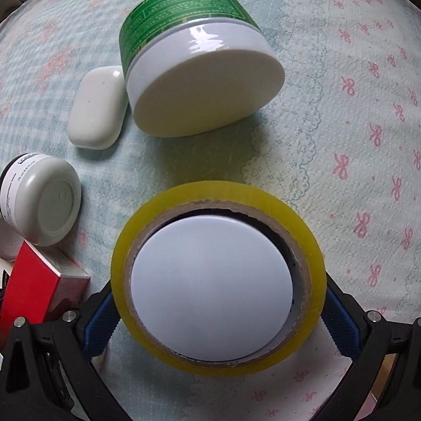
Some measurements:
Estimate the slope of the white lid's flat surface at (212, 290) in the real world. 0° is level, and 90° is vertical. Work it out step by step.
Normal (right, down, forward): x=-0.09, y=-0.02, z=-1.00
Up: x=-0.11, y=0.06, z=-0.99
Result: 4 degrees

